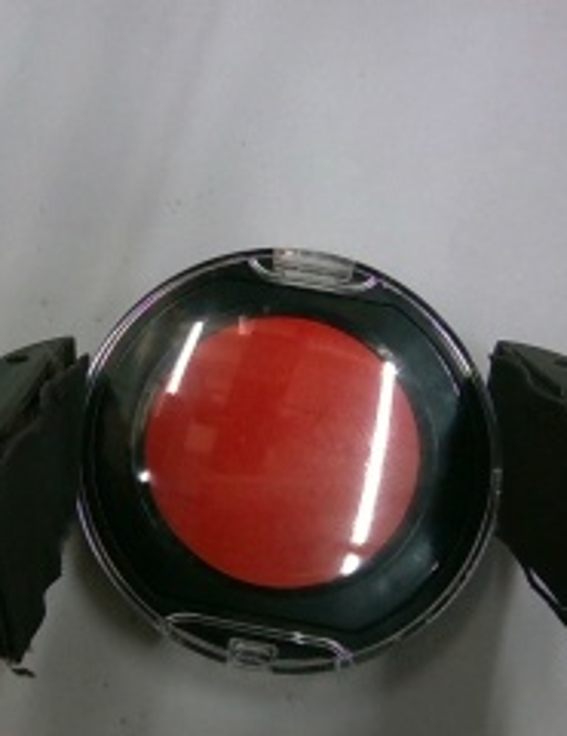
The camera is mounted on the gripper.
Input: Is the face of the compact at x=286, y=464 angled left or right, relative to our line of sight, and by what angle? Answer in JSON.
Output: {"direction": "right", "degrees": 6}
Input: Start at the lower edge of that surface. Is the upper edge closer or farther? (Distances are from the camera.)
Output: Farther.
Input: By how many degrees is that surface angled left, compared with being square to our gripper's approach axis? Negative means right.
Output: -1
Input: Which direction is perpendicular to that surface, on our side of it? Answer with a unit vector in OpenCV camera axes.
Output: [0.10, -0.29, -0.95]
